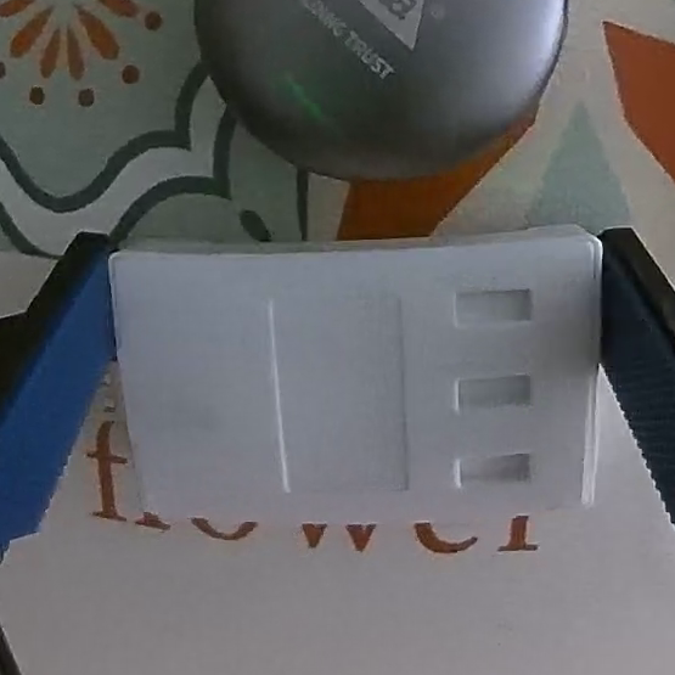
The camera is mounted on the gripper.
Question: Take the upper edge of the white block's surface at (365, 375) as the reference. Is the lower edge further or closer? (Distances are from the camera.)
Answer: Further.

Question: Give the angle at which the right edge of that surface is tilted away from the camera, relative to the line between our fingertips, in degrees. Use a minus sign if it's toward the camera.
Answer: -3

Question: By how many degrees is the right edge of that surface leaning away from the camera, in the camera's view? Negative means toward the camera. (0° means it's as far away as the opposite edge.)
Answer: -2

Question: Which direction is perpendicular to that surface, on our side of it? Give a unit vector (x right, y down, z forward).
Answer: (-0.06, 0.33, -0.94)

